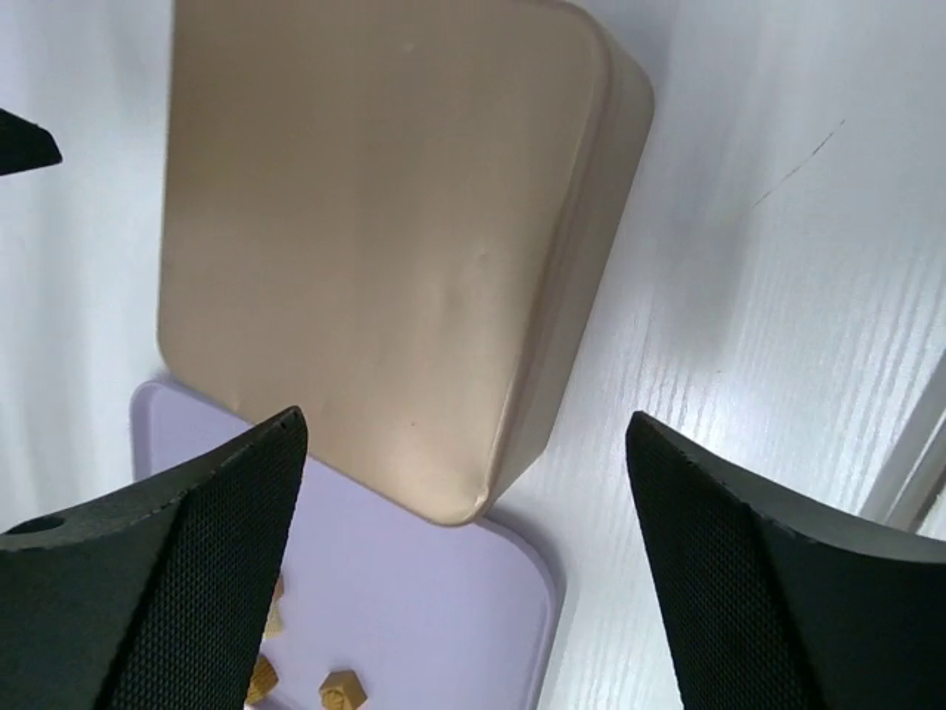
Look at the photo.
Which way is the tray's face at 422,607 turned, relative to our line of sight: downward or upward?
Down.
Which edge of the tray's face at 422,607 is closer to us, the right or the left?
Right.
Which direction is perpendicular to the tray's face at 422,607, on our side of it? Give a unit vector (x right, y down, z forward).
[-0.46, 0.22, -0.86]
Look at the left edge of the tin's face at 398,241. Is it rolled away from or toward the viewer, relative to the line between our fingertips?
Away.
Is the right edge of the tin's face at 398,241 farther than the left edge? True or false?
False.
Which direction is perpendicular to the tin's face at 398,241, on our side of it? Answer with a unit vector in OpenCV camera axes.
[-0.45, 0.22, -0.87]
